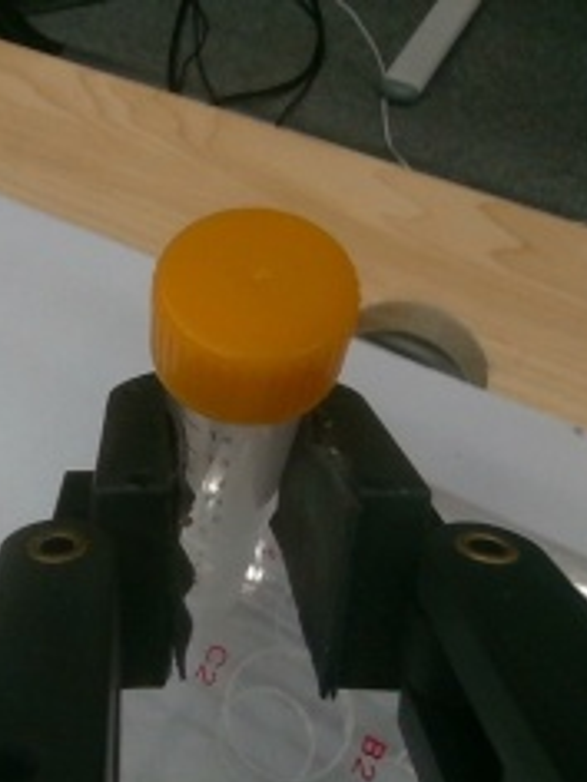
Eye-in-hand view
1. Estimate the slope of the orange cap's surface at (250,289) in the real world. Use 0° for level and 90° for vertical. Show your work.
Normal (right, down, forward): (0.14, -0.50, -0.86)
Up: (0.11, -0.51, -0.85)
Result: 2 degrees
